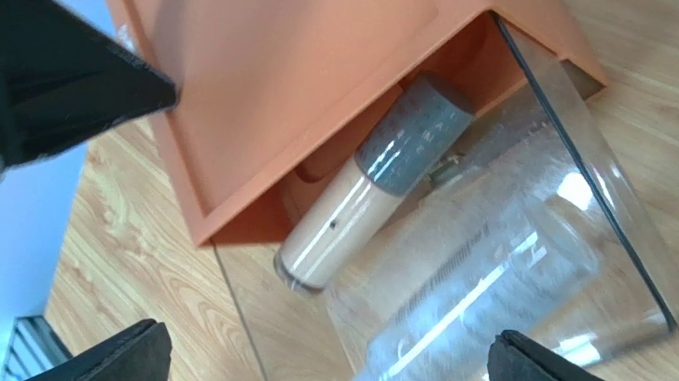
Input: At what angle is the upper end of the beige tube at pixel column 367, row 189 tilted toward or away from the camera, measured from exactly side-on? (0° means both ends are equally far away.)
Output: Toward the camera by 22 degrees.
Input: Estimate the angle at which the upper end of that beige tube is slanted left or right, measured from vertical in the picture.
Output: Right by 40 degrees.
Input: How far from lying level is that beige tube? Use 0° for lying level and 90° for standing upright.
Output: 1 degree.
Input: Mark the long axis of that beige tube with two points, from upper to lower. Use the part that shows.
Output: column 451, row 89 and column 288, row 284
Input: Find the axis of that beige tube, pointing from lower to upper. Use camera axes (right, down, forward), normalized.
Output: (0.58, -0.72, -0.39)
